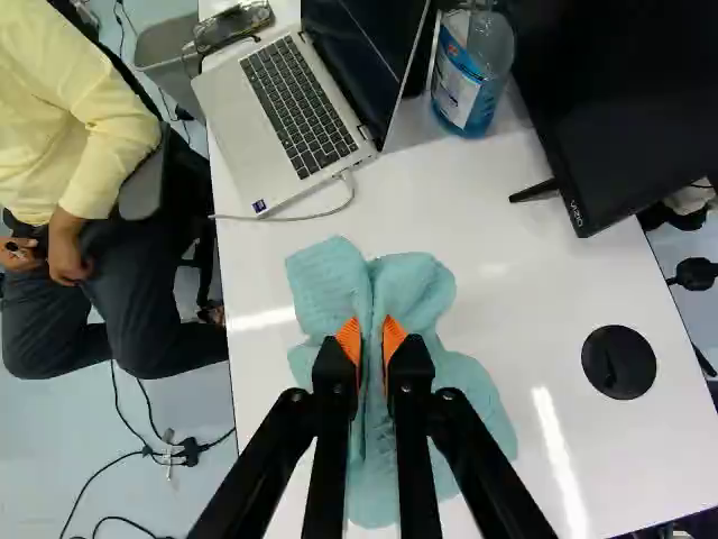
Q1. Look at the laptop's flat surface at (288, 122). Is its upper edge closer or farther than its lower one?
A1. Farther

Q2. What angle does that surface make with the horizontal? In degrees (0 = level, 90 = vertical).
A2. 1 degree

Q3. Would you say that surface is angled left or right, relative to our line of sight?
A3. Left

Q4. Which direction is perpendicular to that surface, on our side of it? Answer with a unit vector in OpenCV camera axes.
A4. [-0.15, -0.24, -0.96]

